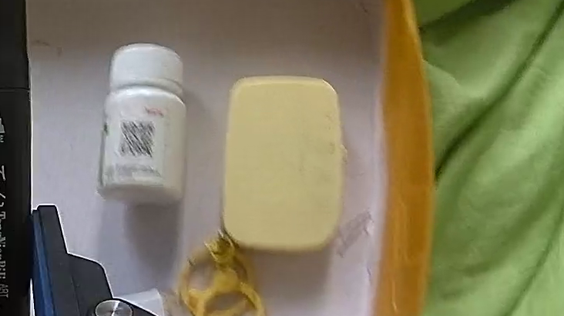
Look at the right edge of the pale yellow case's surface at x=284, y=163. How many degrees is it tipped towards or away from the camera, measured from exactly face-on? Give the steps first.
Normal (right, down, forward): [0.08, -0.17, -0.98]
Result: 5 deg away

